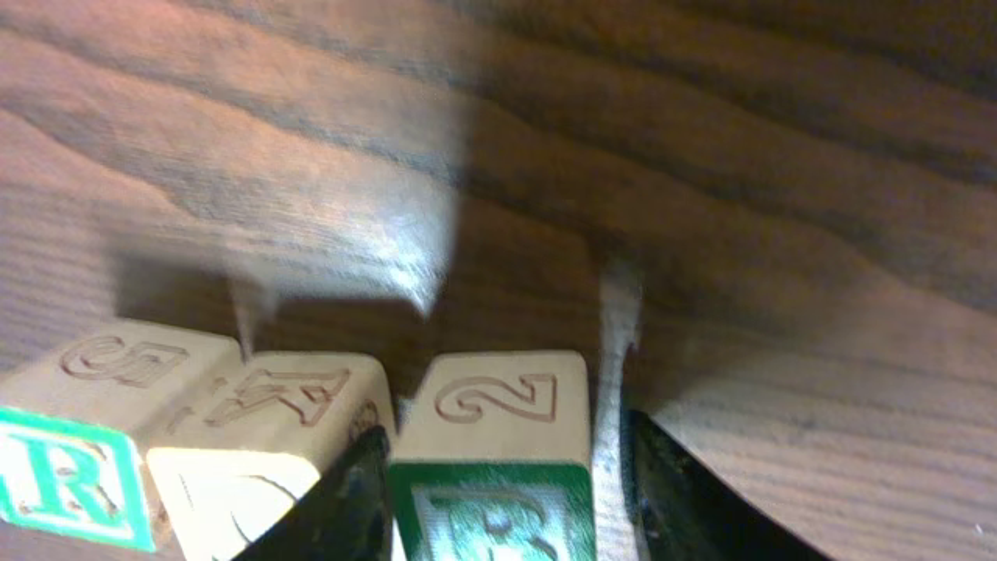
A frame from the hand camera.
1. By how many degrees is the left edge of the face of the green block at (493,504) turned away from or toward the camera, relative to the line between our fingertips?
away from the camera by 6°
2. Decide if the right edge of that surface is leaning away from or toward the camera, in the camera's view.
toward the camera
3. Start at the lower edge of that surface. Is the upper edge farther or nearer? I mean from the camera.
nearer
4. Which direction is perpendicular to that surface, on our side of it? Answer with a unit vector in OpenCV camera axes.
(-0.11, 0.31, -0.95)
